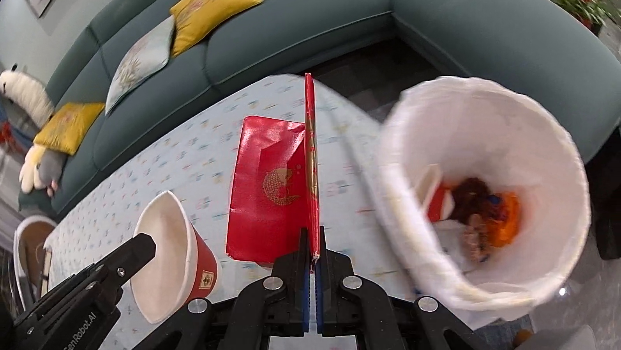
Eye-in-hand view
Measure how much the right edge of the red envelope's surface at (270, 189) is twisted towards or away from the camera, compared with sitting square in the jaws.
Away by 9 degrees

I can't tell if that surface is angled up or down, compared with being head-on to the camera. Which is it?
Up

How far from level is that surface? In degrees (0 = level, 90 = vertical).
28 degrees

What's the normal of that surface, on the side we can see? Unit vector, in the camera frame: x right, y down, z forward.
(0.15, -0.36, -0.92)

